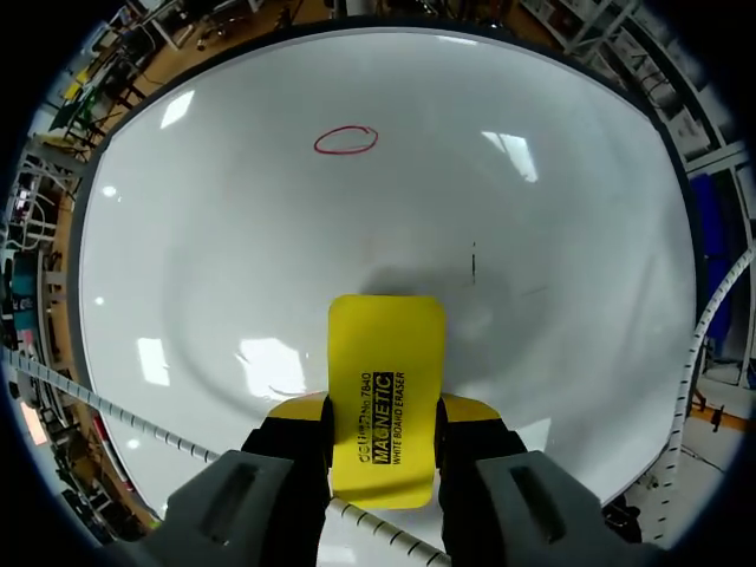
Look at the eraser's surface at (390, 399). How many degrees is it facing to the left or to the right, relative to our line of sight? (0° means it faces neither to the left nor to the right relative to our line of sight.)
3° to the right
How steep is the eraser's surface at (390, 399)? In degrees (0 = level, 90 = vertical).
9°
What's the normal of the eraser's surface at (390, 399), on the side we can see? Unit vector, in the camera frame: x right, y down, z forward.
x=0.00, y=-0.19, z=-0.98
